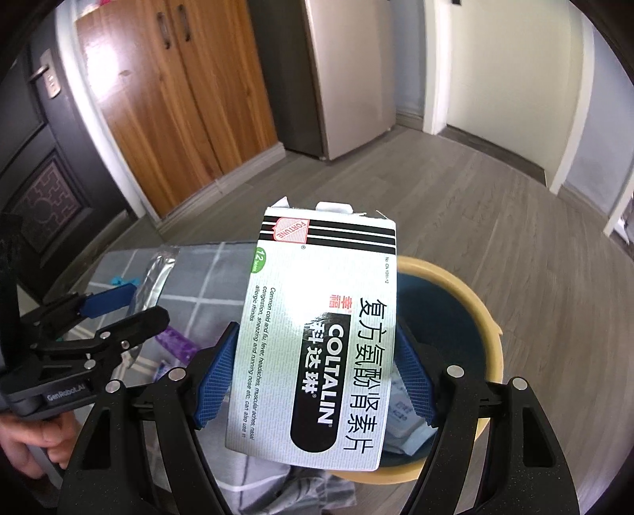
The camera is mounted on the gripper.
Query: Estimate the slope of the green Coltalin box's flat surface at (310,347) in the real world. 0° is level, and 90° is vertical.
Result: 14 deg
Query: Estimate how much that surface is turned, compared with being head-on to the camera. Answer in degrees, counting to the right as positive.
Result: -4
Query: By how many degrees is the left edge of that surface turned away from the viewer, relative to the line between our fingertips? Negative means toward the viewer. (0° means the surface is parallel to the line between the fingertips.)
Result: 3
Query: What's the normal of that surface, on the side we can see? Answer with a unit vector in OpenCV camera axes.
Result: x=-0.05, y=-0.42, z=-0.90
